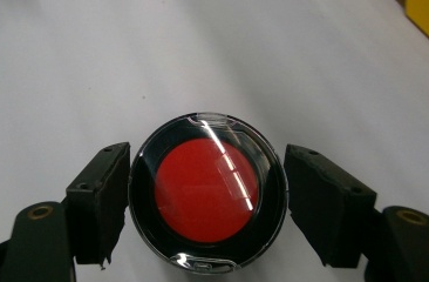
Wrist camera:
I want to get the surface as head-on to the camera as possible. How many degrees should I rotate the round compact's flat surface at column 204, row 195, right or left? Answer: turn it left by 4°
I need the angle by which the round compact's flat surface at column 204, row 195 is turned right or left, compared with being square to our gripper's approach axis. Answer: left by 2°
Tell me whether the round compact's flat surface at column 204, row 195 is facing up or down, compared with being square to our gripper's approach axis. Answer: up
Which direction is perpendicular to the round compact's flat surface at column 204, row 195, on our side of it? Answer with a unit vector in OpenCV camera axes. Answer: (0.10, -0.27, -0.96)
